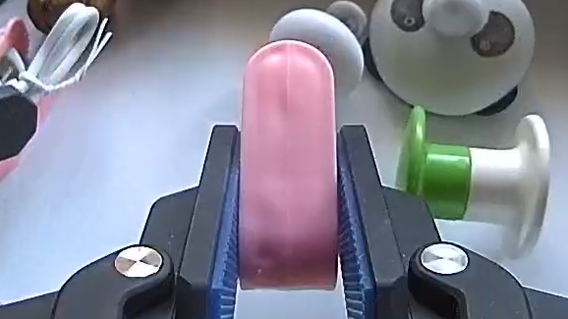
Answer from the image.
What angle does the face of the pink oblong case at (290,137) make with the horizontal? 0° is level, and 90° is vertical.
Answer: 7 deg
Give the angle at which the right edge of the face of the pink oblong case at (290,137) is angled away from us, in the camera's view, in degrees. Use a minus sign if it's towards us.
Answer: -4
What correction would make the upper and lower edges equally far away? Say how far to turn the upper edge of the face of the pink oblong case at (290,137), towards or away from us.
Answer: Turn it towards us by 18 deg
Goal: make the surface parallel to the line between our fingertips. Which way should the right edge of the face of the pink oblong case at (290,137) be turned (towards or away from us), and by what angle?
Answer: Turn it away from us by 5 deg
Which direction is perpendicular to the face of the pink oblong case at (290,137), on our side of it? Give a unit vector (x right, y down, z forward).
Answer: (-0.07, -0.28, -0.96)
